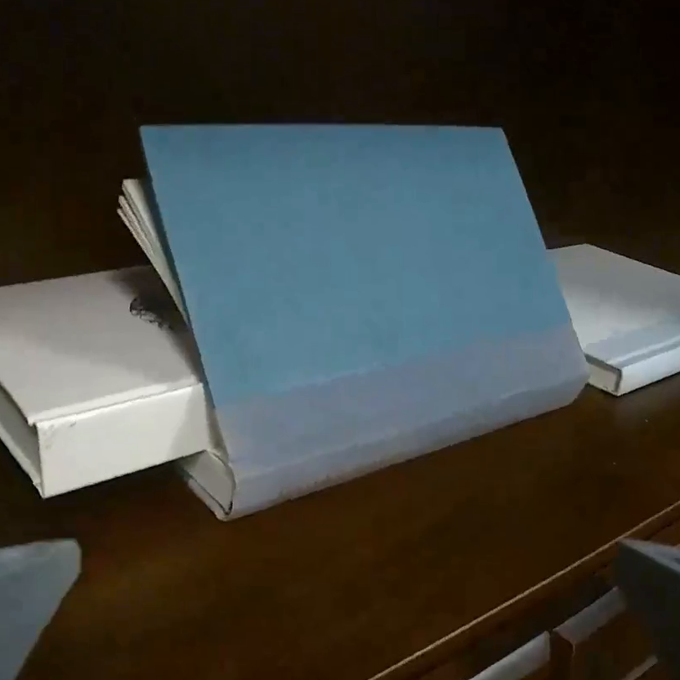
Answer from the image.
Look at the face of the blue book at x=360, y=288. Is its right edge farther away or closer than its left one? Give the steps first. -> Normal (right, down, forward): [0.55, -0.28, -0.79]
Result: Farther away.
